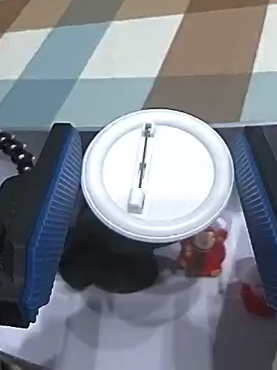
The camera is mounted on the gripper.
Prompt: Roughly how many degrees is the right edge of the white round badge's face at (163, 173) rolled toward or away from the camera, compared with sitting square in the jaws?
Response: Away from the camera by 1°

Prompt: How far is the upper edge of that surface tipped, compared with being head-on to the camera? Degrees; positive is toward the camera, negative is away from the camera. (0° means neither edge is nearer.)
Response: -28

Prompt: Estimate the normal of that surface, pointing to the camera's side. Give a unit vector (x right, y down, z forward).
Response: (-0.02, -0.45, -0.89)

